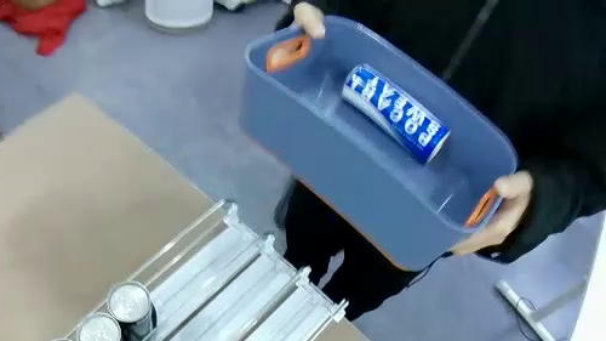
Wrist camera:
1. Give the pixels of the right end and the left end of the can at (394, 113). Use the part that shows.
(439, 150) and (347, 77)
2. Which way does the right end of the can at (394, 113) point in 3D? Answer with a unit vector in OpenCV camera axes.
(0.75, 0.62, -0.22)
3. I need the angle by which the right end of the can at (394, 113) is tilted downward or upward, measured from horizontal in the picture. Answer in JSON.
{"direction": "down", "degrees": 39}
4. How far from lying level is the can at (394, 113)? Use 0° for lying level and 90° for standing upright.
3 deg
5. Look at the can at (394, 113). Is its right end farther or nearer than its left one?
nearer
